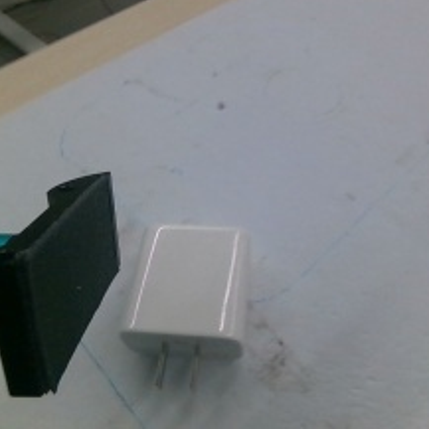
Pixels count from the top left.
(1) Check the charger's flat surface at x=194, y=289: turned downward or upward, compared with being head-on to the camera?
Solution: Up
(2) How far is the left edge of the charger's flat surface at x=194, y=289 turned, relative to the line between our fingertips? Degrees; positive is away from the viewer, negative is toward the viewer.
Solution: 1
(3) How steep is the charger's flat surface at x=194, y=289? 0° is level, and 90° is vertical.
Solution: 2°
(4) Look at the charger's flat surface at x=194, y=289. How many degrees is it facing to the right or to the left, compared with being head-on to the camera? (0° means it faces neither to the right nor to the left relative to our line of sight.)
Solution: 7° left
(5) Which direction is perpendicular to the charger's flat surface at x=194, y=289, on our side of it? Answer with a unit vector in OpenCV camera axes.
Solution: [-0.08, -0.59, -0.80]
